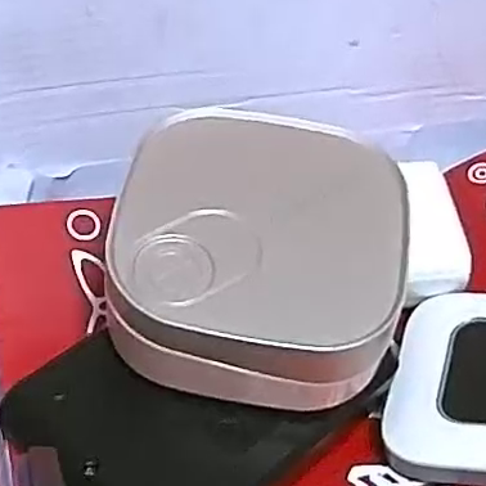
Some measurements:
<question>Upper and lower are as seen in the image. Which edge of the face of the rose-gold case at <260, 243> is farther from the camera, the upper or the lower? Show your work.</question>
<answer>Normal (right, down, forward): x=0.11, y=-0.63, z=-0.77
Result: the upper edge</answer>
